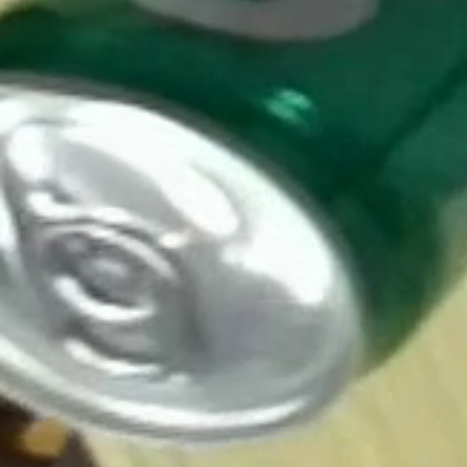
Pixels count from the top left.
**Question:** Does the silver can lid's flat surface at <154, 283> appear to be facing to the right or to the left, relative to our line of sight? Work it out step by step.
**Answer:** Normal (right, down, forward): (-0.53, 0.62, -0.58)
Result: Left

